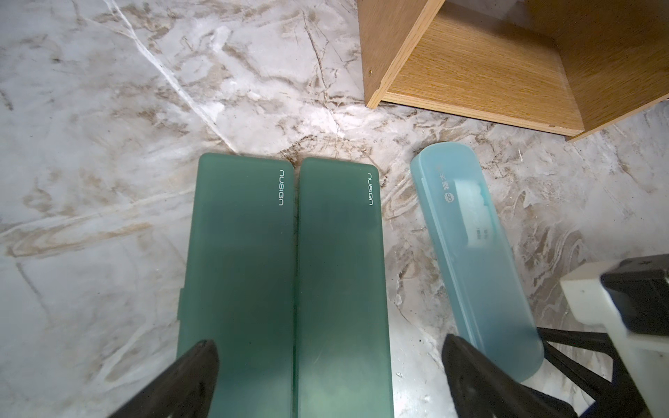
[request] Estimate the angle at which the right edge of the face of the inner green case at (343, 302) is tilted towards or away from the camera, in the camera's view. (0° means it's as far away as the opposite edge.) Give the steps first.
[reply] Normal (right, down, forward): (0.28, -0.27, -0.92)
Result: Away by 19°
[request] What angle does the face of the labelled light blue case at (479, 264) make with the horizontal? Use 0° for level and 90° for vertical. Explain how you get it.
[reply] Normal (right, down, forward): (0.26, -0.28, -0.92)
Up: (0.28, -0.26, -0.92)
Result: 1°
